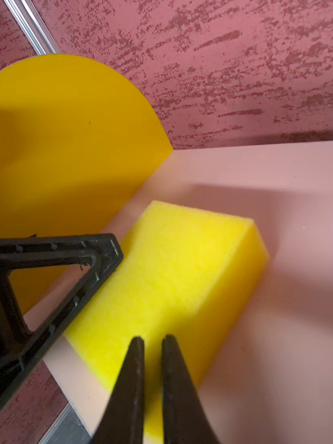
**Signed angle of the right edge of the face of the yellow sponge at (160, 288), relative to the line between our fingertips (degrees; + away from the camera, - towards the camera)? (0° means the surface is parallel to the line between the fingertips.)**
-29

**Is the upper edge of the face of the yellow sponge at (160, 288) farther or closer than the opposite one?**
Farther.

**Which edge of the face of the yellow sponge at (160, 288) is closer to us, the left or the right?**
The right edge.

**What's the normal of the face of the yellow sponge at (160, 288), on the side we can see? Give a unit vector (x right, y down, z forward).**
x=-0.45, y=-0.65, z=-0.61

